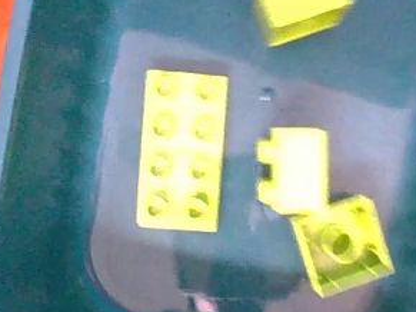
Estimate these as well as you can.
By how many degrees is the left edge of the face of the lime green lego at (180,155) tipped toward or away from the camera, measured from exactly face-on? away by 4°
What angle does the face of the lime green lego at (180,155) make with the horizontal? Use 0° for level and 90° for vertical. 1°
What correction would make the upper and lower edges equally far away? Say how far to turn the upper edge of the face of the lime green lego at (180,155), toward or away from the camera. turn it toward the camera by 2°
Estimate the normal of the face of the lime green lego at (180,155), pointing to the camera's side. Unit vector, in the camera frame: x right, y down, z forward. x=-0.03, y=-0.03, z=-1.00
